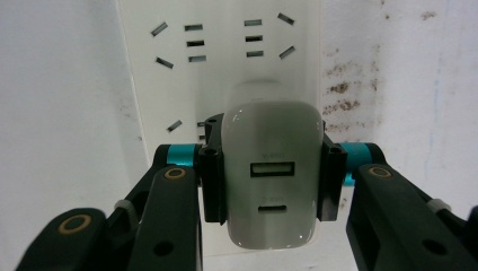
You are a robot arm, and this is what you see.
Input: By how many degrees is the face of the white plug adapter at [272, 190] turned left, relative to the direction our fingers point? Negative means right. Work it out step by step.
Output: Normal (right, down, forward): [0.01, 0.24, -0.97]
Fingers: [-0.01, -0.30, 0.96]
Result: 0
